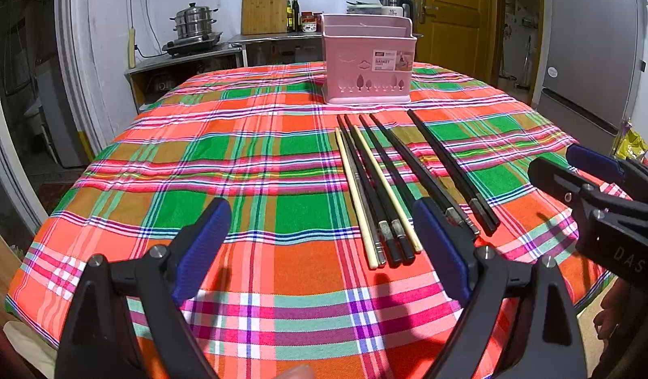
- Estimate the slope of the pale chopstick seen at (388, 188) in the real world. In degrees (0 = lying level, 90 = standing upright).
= 0 deg
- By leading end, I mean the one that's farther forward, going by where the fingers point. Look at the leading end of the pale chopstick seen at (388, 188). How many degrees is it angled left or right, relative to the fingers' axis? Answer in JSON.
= {"direction": "left", "degrees": 6}
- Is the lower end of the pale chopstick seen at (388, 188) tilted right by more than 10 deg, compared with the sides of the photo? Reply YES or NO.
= YES
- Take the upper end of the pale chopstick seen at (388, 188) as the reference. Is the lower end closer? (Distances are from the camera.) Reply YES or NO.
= YES
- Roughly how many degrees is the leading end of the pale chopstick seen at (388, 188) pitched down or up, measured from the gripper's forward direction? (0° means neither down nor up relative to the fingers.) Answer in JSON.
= {"direction": "up", "degrees": 12}
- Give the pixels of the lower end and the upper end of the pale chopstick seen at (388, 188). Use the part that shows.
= (420, 252) and (354, 125)
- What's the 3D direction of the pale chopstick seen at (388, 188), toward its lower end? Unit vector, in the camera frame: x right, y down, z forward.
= (0.13, 0.65, -0.75)
